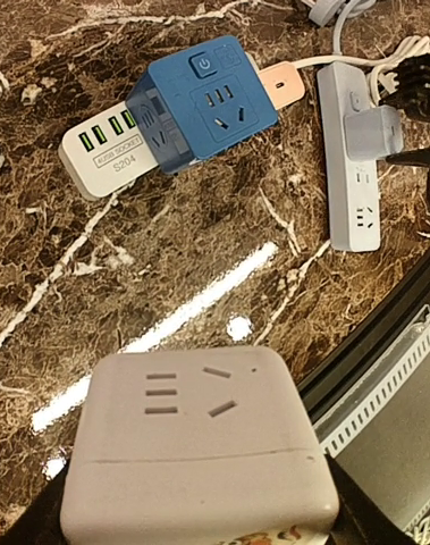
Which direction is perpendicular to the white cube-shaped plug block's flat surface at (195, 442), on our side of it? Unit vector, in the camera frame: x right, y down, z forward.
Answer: x=0.01, y=-0.91, z=-0.41
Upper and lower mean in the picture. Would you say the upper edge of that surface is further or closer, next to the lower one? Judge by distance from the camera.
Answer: Further.
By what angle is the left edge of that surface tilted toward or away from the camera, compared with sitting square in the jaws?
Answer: Toward by 1°.
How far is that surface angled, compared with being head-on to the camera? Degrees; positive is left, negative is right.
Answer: 1
